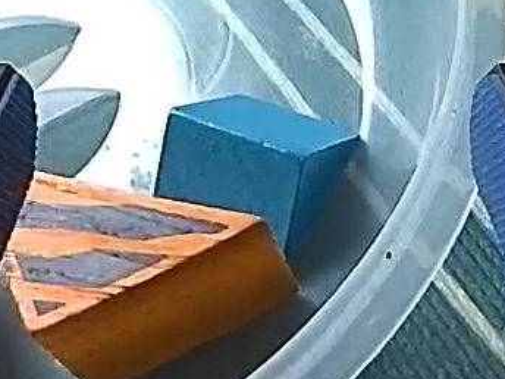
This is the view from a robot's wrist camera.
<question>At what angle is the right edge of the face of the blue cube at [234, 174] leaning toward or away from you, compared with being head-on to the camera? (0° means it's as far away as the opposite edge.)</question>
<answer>25 degrees toward</answer>
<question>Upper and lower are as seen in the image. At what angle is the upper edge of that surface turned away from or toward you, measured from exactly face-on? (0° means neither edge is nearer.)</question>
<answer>5 degrees toward</answer>
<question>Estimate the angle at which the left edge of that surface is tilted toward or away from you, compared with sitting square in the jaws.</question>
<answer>23 degrees away</answer>
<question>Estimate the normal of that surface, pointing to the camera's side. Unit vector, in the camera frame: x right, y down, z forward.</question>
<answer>x=-0.40, y=0.09, z=-0.91</answer>
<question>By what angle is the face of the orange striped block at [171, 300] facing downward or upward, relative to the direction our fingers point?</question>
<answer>12 degrees down</answer>
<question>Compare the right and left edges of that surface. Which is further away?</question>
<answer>right</answer>
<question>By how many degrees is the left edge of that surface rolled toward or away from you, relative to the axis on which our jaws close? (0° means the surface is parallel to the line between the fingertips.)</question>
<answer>26 degrees toward</answer>
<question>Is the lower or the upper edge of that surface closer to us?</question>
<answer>upper</answer>
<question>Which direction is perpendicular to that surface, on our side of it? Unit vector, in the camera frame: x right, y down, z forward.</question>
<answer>x=0.43, y=0.67, z=-0.60</answer>
